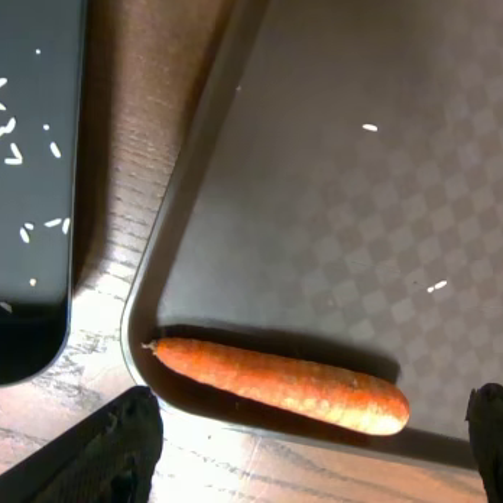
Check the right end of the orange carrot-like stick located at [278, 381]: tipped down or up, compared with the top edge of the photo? down
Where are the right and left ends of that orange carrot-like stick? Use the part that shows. [409, 415] and [149, 347]
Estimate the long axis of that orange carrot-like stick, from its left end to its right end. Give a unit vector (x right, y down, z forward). (0.95, 0.30, 0.07)
